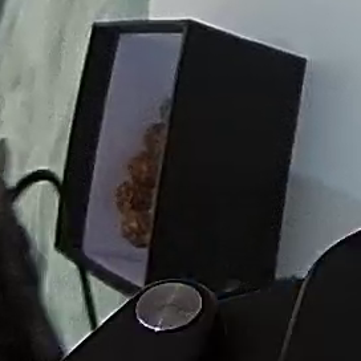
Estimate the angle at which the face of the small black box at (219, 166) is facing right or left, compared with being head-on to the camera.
Right by 30°
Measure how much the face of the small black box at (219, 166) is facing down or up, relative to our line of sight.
Down by 6°
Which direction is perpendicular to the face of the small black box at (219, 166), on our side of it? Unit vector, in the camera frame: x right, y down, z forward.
(0.46, 0.11, -0.88)
